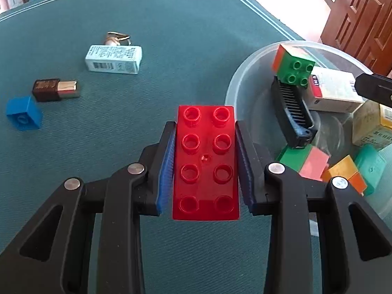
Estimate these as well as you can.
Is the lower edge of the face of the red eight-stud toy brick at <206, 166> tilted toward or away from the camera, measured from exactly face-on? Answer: Toward
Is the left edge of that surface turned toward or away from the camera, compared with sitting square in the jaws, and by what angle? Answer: 1° toward
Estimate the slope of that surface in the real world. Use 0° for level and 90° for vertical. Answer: 11°
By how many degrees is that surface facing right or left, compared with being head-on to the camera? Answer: 2° right
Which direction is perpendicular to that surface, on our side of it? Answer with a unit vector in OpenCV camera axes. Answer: [0.00, -0.26, -0.97]
